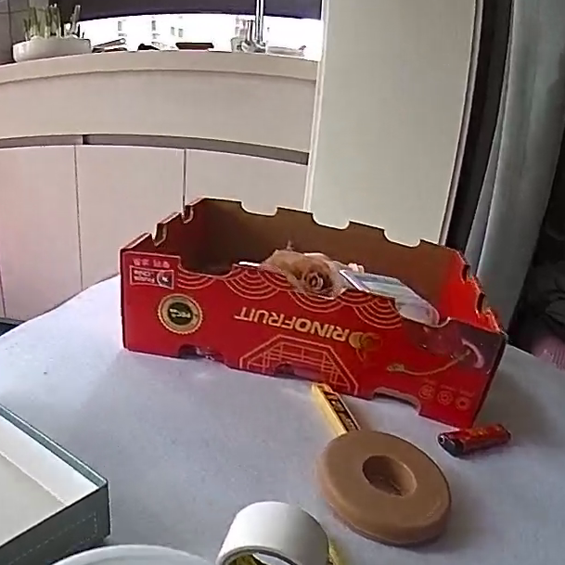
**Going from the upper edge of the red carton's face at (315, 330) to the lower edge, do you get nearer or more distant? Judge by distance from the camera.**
more distant

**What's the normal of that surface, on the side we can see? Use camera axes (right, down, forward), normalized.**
(-0.13, 0.32, -0.94)

